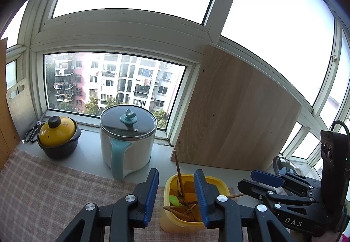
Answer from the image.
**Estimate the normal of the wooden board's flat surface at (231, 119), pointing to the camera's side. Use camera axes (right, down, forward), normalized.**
x=0.09, y=0.39, z=-0.92

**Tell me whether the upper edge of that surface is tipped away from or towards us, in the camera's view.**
Towards

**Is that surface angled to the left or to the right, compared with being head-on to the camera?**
Right

